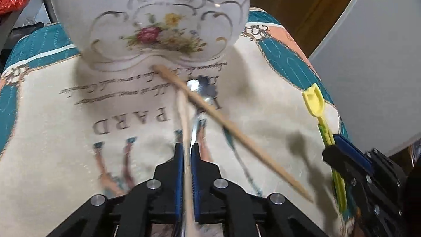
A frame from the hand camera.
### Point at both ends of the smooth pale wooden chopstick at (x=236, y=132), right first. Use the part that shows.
(x=314, y=201) and (x=154, y=64)

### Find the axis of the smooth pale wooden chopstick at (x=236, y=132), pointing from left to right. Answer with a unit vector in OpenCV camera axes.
x=0.76, y=0.65, z=-0.09

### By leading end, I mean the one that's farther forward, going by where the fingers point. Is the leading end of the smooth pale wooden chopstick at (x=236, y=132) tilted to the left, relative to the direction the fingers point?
Yep

